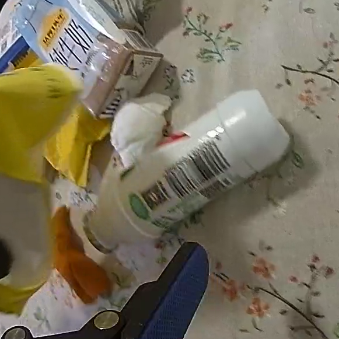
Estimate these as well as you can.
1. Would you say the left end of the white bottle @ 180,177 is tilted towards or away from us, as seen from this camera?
Away from us
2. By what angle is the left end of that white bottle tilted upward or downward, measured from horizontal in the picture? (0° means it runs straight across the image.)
34 degrees downward
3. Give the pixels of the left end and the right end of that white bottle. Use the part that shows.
88,242 and 276,115
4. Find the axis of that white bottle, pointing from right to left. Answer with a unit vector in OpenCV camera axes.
(-0.75, 0.50, 0.43)
